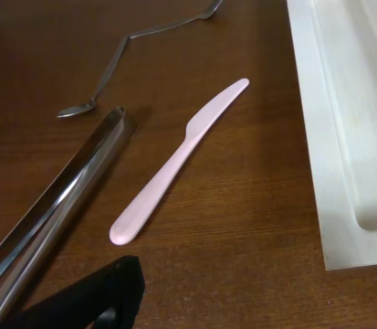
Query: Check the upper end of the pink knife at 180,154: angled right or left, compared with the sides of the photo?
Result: Right.
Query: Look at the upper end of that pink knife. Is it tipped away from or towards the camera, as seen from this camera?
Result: Away.
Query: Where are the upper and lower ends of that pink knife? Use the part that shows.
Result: 240,73 and 114,243
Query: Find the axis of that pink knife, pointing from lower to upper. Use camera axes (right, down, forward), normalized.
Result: [0.54, -0.80, 0.27]
